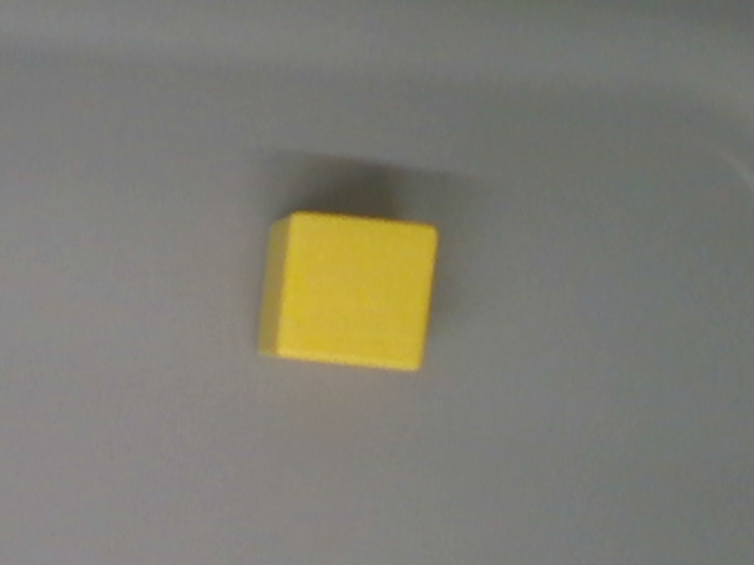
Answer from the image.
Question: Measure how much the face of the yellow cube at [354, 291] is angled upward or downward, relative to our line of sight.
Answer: up by 1 deg

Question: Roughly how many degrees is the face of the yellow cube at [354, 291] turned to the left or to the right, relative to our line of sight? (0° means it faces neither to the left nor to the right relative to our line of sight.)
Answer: right by 12 deg

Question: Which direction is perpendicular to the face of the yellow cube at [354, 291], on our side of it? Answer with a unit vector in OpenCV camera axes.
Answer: x=0.22, y=-0.01, z=-0.98

